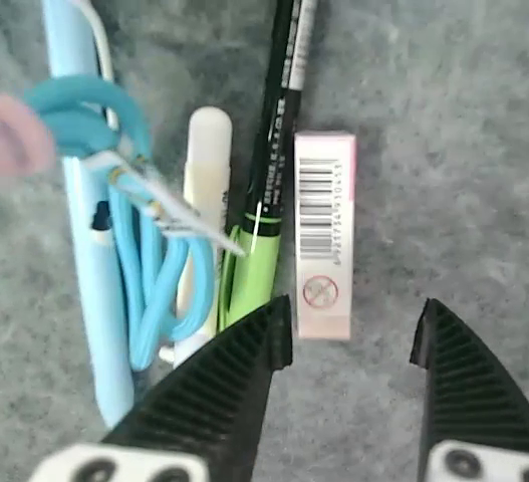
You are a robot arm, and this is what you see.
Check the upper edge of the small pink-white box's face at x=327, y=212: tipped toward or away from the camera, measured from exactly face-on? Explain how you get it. Normal (right, down, forward): [-0.05, 0.31, -0.95]
Result: toward the camera
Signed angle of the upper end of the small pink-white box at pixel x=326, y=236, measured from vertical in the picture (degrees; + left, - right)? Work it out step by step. Ends: upper x=326, y=132; lower x=325, y=339
Result: 0
